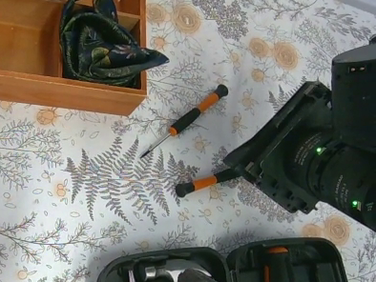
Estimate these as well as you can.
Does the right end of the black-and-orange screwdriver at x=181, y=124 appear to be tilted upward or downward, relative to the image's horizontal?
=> Up.
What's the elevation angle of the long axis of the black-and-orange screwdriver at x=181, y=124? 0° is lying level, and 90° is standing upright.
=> 5 degrees.
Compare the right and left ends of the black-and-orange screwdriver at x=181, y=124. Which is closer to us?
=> Left.
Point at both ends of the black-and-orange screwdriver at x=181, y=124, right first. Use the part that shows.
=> x=227, y=87 and x=140, y=157
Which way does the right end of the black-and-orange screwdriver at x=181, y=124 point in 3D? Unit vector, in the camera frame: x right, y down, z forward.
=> x=0.65, y=-0.54, z=0.53
